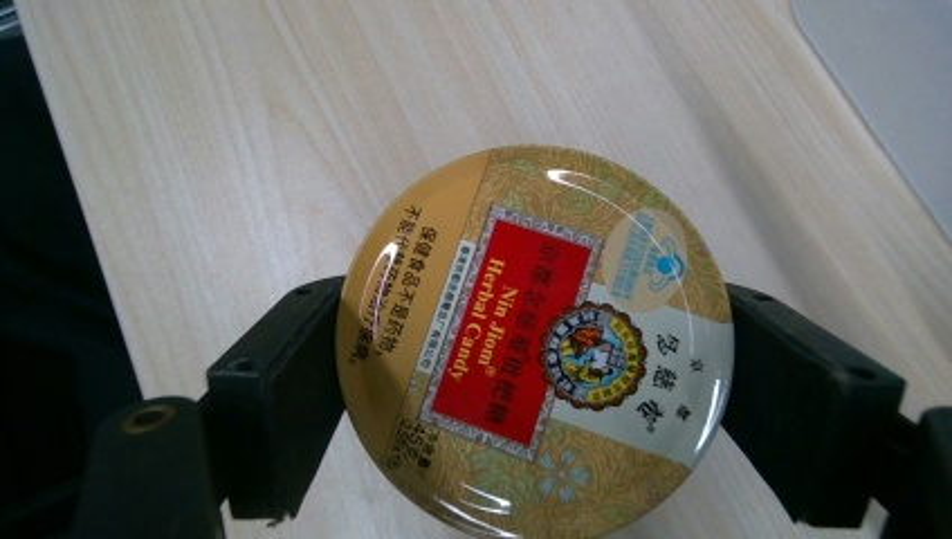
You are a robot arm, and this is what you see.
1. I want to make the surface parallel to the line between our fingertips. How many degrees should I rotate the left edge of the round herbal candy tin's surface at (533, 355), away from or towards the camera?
Turn it towards the camera by 4°
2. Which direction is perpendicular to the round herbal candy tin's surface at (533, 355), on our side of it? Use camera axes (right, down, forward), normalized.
(-0.06, -0.16, -0.99)
